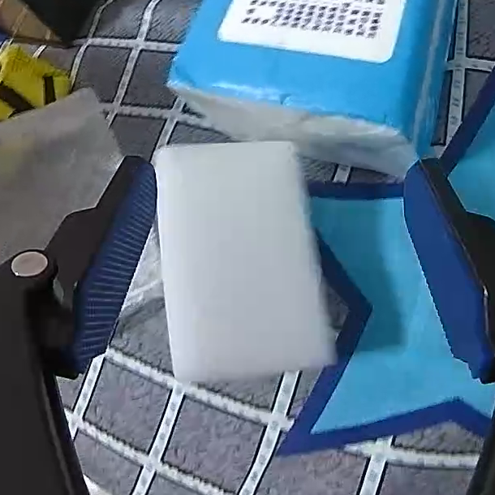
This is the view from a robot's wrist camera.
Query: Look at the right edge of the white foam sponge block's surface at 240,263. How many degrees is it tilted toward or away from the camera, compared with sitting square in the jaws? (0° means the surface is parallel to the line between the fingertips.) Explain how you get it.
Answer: Normal (right, down, forward): [-0.09, -0.17, -0.98]
Line between the fingertips: [1.00, 0.02, -0.06]
Result: 2° toward the camera
